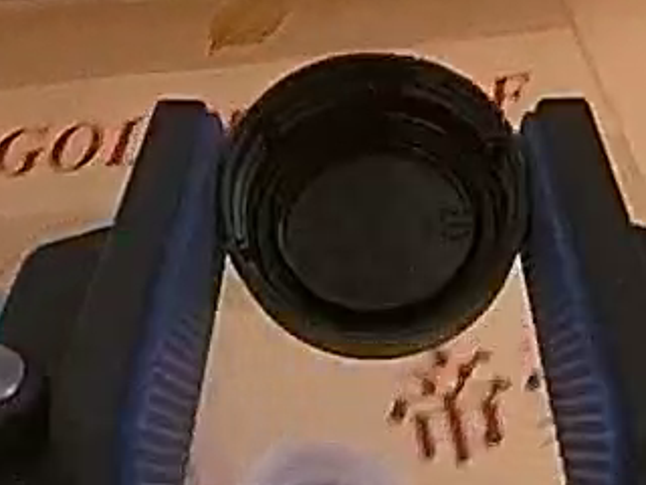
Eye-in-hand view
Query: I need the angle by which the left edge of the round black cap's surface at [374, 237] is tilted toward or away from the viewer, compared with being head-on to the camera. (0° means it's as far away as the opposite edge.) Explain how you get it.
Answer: Normal (right, down, forward): (-0.04, 0.00, -1.00)
Result: 0 degrees.
